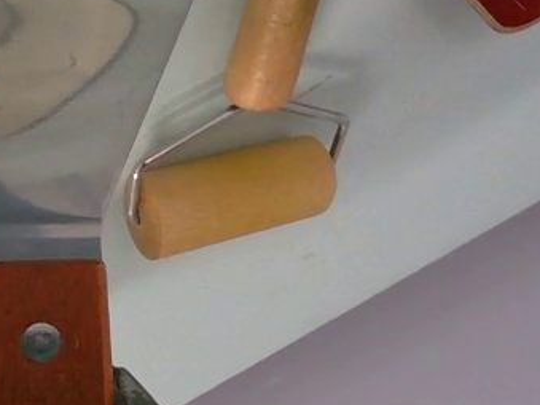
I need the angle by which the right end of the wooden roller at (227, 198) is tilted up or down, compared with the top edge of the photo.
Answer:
17° up
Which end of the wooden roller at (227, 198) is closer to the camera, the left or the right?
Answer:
The left end
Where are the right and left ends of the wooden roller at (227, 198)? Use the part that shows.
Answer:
(333, 165) and (129, 228)
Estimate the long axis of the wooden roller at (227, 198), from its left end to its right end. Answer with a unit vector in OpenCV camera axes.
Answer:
(0.80, -0.25, 0.55)
